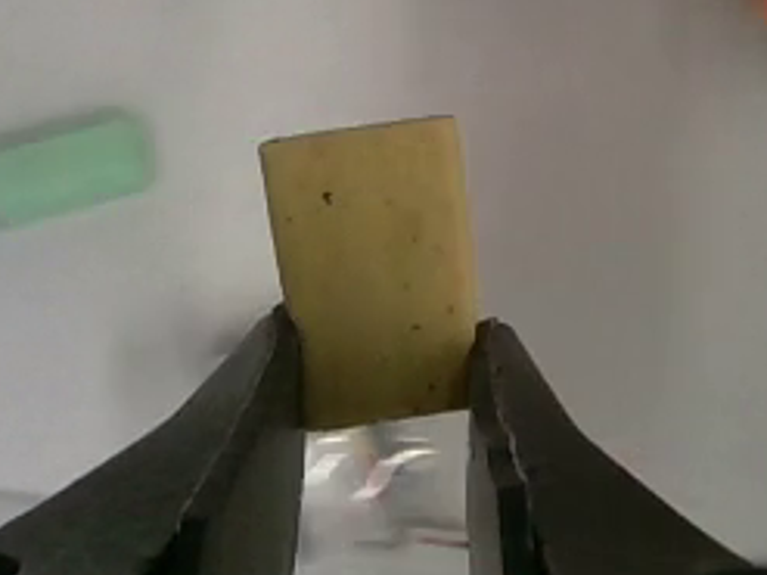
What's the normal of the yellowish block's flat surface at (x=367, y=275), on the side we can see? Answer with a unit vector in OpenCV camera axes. (0.06, 0.13, -0.99)
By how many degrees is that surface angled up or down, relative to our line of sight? down by 7°
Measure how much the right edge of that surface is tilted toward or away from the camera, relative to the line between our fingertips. away by 6°
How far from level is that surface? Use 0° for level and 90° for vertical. 11°
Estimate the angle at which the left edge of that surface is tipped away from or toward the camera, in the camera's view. toward by 3°
